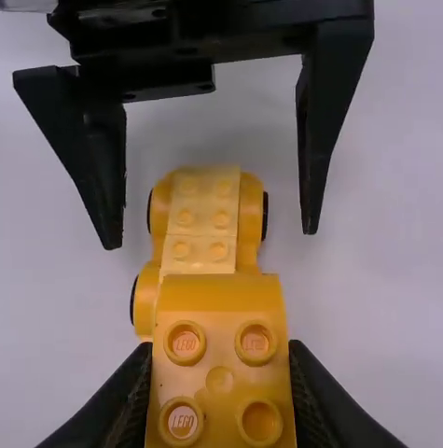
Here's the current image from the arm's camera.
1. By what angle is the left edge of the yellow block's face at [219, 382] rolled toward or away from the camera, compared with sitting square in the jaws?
1 degree away from the camera
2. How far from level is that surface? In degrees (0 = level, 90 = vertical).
1 degree
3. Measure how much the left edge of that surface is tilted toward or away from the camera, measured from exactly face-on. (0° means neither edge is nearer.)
2 degrees away from the camera
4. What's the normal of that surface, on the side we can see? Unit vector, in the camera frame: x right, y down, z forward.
x=-0.03, y=-0.45, z=-0.89
